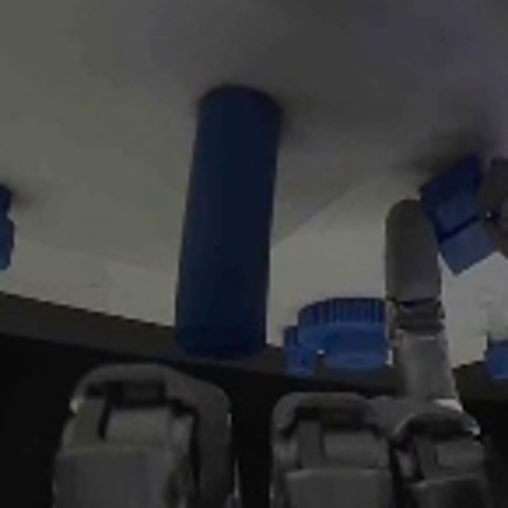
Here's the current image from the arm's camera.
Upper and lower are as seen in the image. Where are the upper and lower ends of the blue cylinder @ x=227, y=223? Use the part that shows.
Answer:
x=244, y=88 and x=217, y=358
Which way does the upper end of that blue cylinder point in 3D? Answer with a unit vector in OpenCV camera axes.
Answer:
x=0.08, y=-0.95, z=0.31
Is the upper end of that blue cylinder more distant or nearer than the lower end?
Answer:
More distant
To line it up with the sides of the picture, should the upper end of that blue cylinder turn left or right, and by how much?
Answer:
Turn it left by 6°
